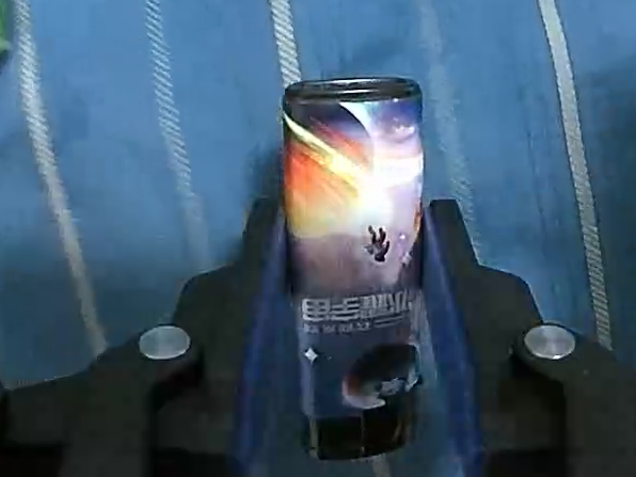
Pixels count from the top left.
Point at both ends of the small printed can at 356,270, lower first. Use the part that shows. 363,459 and 348,78
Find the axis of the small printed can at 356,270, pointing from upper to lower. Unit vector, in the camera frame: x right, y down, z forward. (0.04, 0.96, 0.28)
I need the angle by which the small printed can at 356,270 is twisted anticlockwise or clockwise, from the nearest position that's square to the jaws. Anticlockwise by 3°
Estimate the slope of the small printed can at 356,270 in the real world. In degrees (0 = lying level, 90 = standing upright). 4°
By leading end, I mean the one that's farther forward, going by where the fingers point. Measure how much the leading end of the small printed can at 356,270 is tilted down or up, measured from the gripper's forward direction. Up by 74°
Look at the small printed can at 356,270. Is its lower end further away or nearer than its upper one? Further away
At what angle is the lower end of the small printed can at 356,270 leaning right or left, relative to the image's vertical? Right by 2°
